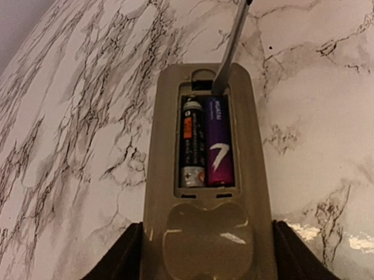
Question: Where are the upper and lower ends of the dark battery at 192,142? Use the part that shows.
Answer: 193,98 and 192,187

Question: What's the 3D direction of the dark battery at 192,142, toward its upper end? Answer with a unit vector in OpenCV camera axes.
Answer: x=0.03, y=-0.86, z=0.50

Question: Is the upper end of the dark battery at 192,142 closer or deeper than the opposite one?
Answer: deeper

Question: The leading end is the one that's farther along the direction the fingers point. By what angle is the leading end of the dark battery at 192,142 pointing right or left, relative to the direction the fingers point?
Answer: 0°

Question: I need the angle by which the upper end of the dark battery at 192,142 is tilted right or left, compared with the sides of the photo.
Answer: 1° right

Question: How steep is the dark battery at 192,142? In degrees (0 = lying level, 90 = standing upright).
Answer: 3°

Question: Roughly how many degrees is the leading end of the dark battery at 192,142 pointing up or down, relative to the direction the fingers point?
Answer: 27° up

